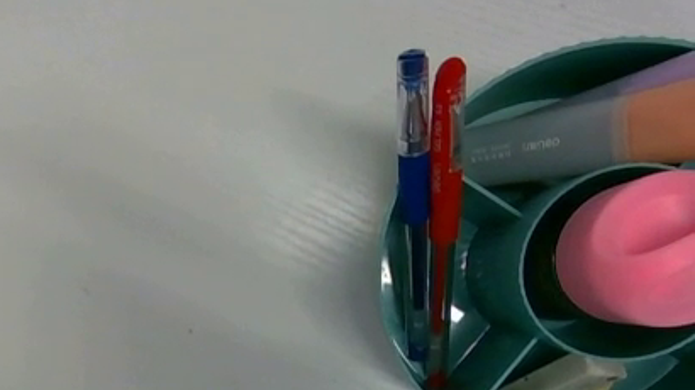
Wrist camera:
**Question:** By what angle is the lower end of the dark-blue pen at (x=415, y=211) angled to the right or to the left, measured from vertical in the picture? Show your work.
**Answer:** Ends: lower (x=418, y=360); upper (x=412, y=49)
Result: 1 degree right

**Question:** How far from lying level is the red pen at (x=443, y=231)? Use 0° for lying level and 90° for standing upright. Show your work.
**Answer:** Ends: upper (x=451, y=58); lower (x=436, y=389)
Axis, lower to upper (right, down, forward): (-0.09, -0.84, -0.53)
Up: (0.02, -0.10, -0.99)
Result: 38 degrees

